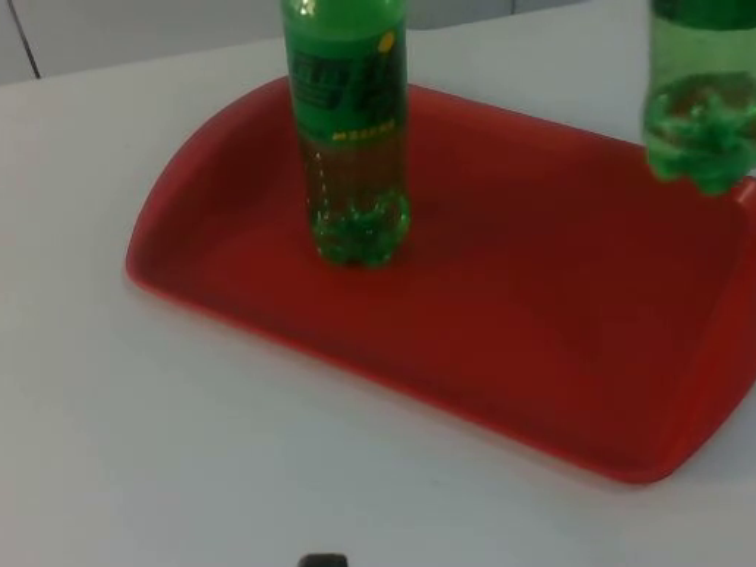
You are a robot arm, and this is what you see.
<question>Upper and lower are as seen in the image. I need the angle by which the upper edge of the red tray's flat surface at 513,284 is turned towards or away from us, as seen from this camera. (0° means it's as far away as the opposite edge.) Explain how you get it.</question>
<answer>Normal (right, down, forward): (-0.03, -0.70, -0.71)
Result: 45° away from us</answer>
